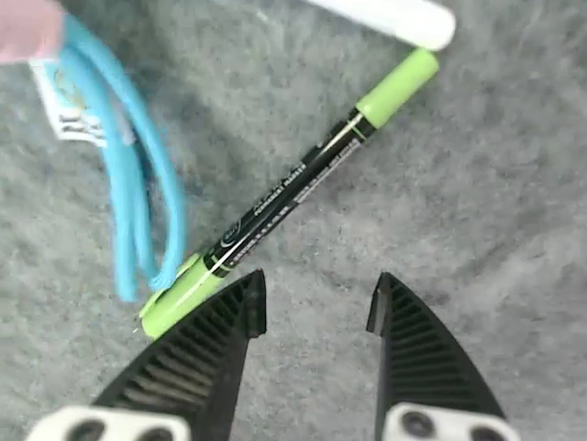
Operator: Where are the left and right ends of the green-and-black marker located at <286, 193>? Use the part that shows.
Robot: <143, 330> and <432, 54>
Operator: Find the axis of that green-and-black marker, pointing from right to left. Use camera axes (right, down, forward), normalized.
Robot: (-0.71, 0.65, 0.28)
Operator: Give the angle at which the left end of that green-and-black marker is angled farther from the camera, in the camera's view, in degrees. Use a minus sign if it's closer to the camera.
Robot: 18
